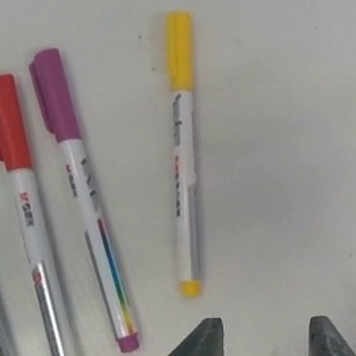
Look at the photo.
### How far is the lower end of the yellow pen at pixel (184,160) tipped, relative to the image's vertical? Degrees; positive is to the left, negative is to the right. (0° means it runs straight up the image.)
-2

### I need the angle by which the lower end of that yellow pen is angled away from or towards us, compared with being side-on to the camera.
10° towards.

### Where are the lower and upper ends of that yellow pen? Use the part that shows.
(190,297) and (178,12)

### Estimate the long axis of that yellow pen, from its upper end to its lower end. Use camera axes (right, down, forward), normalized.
(0.03, 0.99, -0.13)

